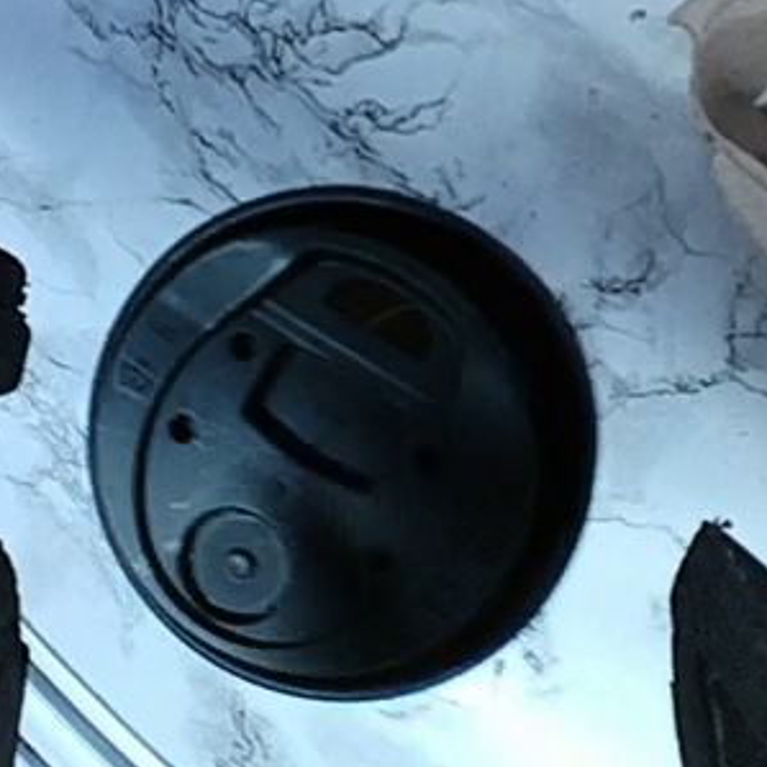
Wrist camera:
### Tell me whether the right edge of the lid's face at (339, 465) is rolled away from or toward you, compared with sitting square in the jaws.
toward

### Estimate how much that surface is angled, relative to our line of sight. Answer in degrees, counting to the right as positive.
-14

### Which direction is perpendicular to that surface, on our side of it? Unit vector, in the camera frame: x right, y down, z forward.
[-0.20, 0.06, -0.98]

